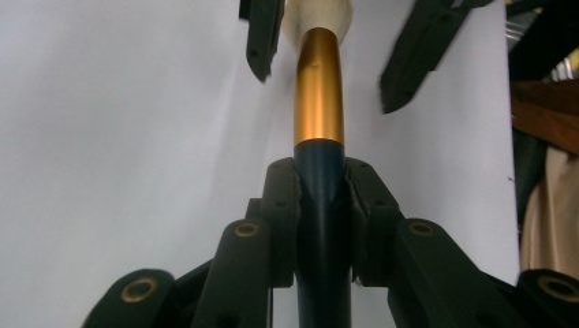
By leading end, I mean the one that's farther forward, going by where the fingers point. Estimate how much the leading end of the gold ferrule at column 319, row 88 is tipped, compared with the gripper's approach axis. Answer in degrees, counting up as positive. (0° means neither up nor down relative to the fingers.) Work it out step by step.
Ends: upper column 320, row 28; lower column 319, row 144
Axis, lower to upper (right, down, forward): (0.04, -0.95, 0.30)
Fingers: (0.00, -0.30, 0.95)
Result: 55
